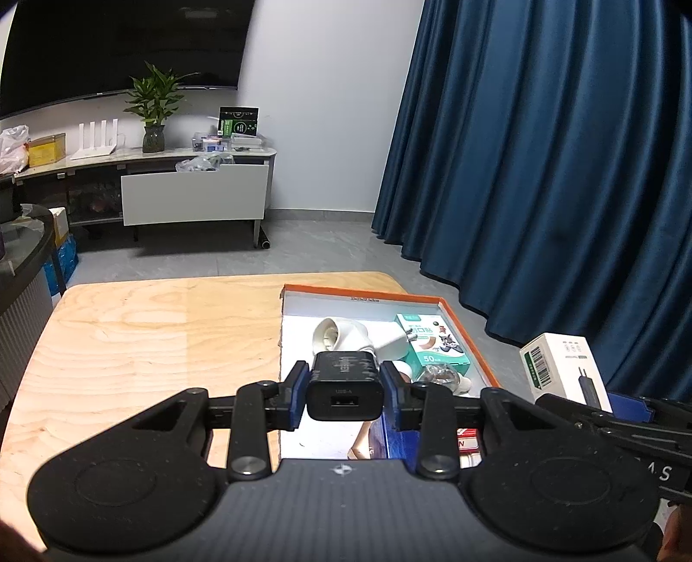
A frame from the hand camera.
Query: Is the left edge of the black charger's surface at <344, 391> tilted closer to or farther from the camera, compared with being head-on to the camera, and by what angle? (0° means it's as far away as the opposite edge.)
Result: 0 deg
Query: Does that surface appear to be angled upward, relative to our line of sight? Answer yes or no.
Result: no
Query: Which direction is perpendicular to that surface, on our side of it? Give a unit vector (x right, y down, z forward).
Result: (0.01, 0.08, -1.00)
